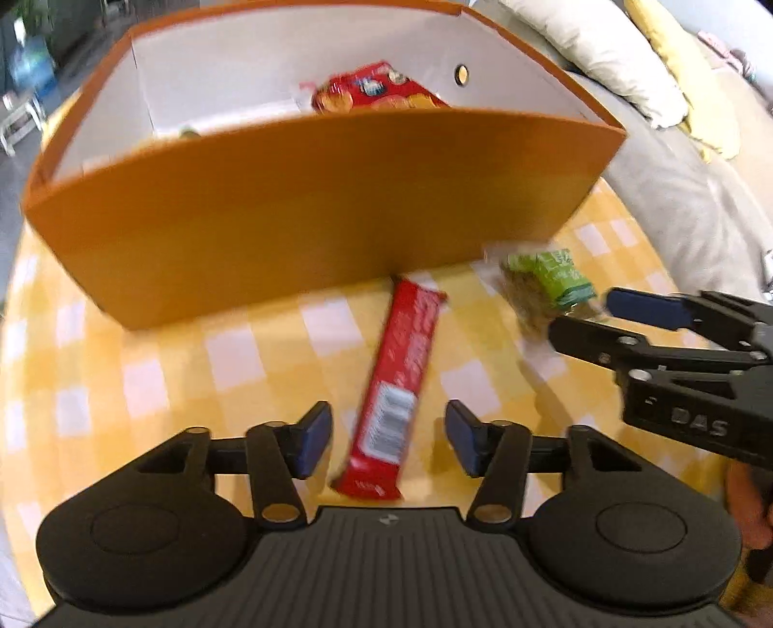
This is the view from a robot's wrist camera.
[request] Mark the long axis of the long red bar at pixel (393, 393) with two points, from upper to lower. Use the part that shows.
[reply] (422, 283) and (363, 501)
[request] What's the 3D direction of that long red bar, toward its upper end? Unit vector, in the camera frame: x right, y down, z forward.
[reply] [0.26, -0.84, 0.47]
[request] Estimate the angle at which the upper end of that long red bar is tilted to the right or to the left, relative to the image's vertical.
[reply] 15° right
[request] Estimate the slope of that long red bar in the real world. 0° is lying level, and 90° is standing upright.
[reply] 0°
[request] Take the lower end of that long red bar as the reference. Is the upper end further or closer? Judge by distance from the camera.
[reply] further
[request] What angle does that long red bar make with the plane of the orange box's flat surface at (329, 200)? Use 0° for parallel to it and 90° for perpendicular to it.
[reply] 57°
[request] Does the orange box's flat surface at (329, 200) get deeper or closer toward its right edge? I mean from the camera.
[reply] deeper
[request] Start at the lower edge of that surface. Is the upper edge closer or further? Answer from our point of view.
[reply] closer
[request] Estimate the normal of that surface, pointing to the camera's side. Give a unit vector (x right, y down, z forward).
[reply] [0.31, 0.86, -0.41]
